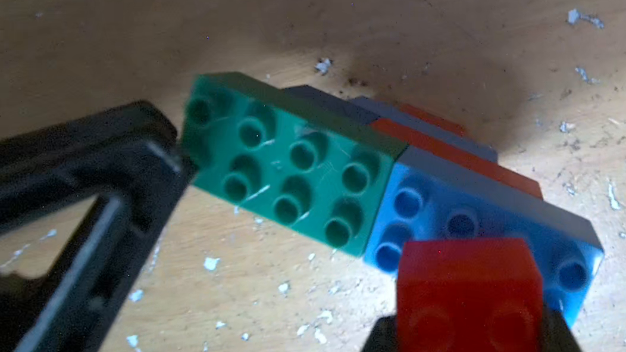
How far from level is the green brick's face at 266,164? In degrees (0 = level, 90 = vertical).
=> 6 degrees
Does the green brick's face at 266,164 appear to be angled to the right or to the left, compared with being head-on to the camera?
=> Left
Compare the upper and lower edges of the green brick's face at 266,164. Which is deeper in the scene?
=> Lower
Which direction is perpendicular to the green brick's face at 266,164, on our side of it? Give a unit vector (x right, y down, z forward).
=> [-0.50, 0.20, -0.84]
